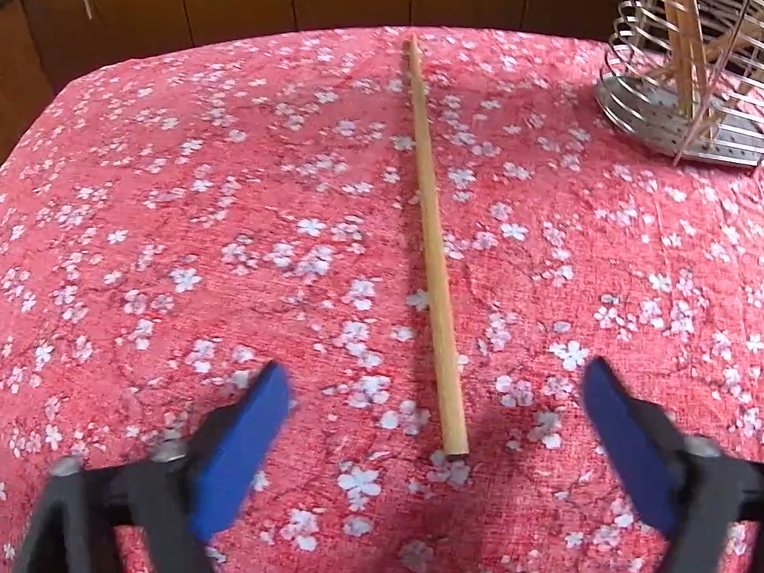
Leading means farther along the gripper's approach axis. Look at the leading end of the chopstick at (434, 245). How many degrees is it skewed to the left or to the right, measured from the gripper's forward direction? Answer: 6° to the left.
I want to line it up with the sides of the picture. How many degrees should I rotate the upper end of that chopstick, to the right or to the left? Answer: Turn it 6° to the right.
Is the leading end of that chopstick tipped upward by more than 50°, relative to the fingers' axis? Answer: No.
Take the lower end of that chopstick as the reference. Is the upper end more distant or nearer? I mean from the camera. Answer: More distant.
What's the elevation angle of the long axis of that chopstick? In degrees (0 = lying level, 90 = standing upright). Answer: 1°.
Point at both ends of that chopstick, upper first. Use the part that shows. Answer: (412, 35) and (456, 456)
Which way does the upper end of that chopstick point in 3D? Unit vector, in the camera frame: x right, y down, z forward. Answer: (-0.01, -0.83, 0.56)
